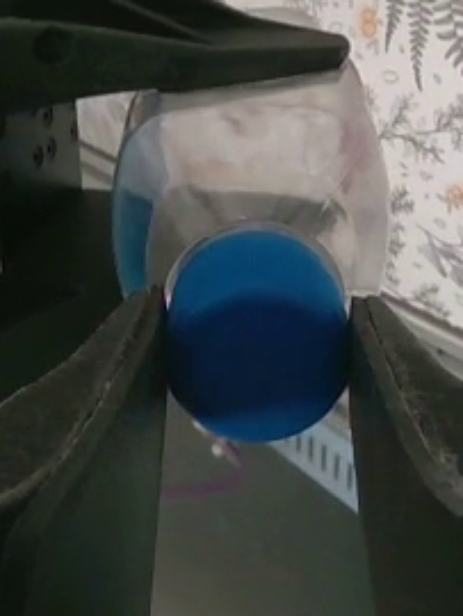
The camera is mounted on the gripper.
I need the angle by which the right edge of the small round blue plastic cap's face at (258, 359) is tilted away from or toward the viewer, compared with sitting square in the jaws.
1° away
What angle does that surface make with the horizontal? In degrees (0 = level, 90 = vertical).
53°
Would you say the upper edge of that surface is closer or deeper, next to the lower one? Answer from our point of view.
closer
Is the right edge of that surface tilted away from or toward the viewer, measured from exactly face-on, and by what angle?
0°
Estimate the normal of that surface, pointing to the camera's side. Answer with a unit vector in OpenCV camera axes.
x=-0.03, y=0.41, z=-0.91
